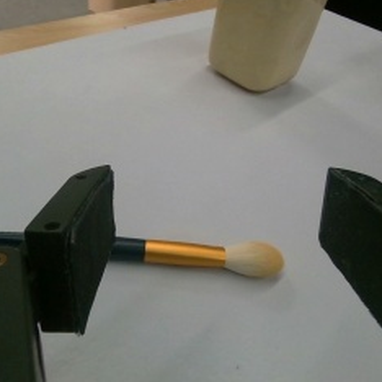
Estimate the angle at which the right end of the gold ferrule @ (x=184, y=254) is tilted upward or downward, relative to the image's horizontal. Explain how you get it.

Ends: right (x=224, y=257); left (x=145, y=250)
Result: Downward by 5 degrees.

